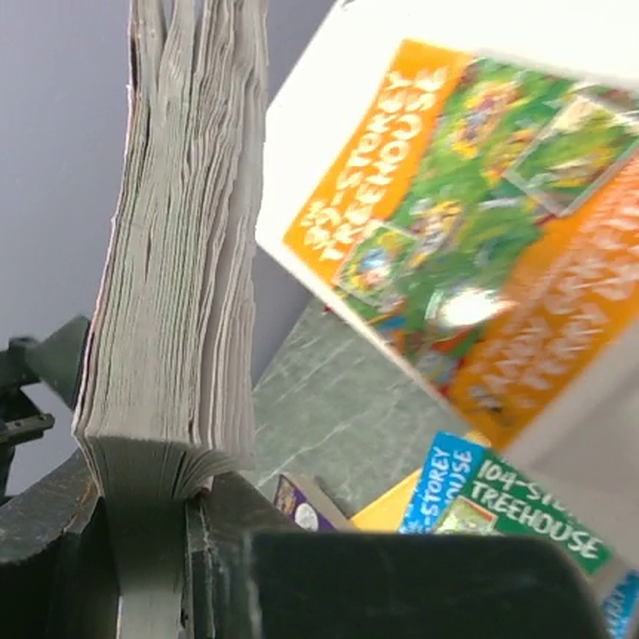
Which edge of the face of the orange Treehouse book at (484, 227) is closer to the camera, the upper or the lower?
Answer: lower
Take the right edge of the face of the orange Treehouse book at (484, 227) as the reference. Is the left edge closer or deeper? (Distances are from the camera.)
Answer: deeper
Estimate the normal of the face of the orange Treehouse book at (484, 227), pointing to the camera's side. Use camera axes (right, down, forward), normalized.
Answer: (-0.68, -0.34, -0.65)
